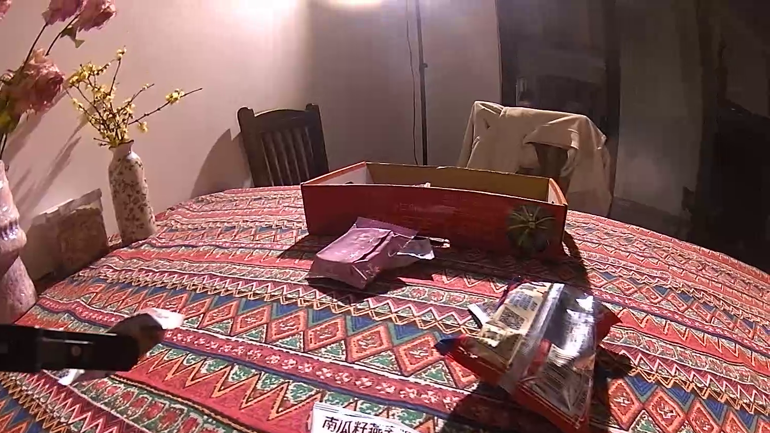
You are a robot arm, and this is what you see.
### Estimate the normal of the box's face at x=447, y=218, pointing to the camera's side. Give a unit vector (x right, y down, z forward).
[-0.32, 0.28, -0.91]

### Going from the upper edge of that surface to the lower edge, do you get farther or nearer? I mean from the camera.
Farther.

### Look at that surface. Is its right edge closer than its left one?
Yes.

